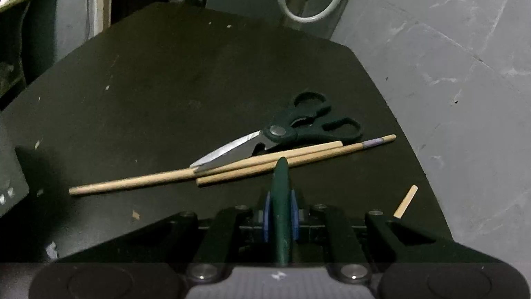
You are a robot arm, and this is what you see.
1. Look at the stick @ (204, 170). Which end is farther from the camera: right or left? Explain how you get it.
Ends: right (342, 142); left (69, 193)
Axis, left to right (right, down, forward): (0.88, -0.16, 0.44)
Result: the right end
